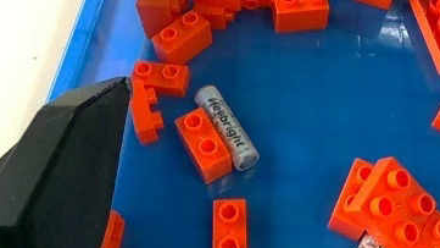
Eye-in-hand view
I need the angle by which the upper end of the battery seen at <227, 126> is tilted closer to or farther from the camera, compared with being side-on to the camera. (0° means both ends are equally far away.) Farther by 27°
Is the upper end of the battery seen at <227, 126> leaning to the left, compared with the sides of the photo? Yep
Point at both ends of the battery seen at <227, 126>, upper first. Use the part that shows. <202, 87> and <252, 166>
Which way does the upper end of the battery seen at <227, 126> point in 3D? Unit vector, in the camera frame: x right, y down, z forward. x=-0.47, y=-0.75, z=0.46
